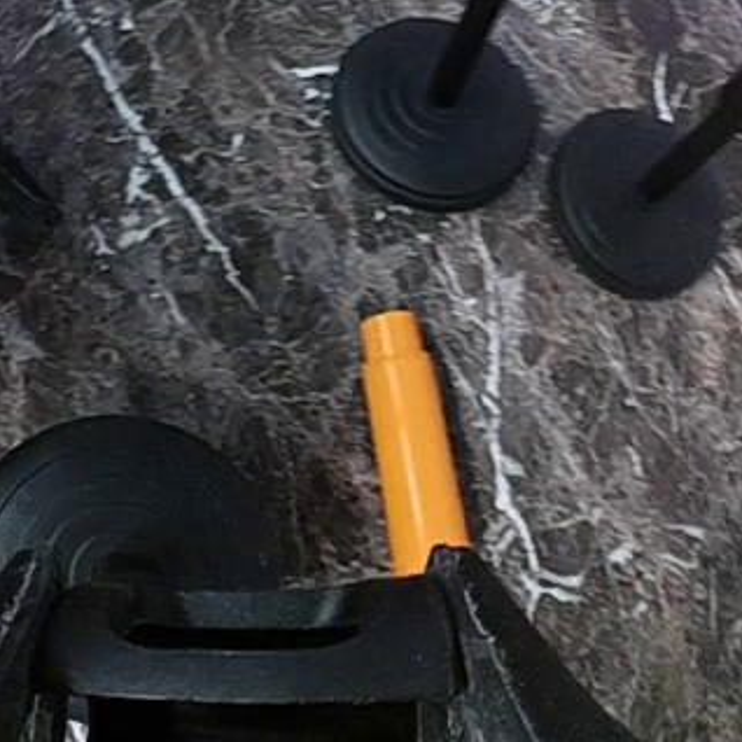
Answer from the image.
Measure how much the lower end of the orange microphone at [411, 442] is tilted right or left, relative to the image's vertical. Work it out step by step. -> Ends: lower [432, 571]; upper [387, 313]
Result: right by 10 degrees
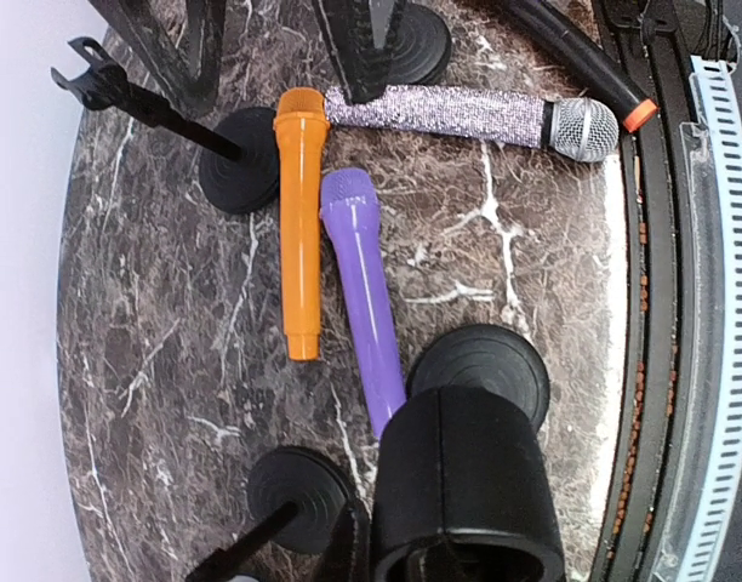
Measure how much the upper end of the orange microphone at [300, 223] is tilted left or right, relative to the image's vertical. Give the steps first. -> Ends: upper [302, 87]; lower [303, 359]
Result: 0 degrees
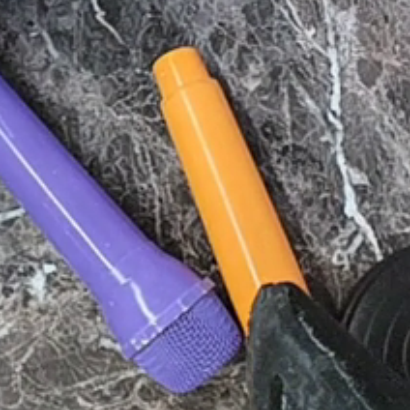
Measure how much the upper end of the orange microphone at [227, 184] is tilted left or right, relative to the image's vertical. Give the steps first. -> Ends: upper [174, 51]; lower [277, 318]
Result: left by 21 degrees
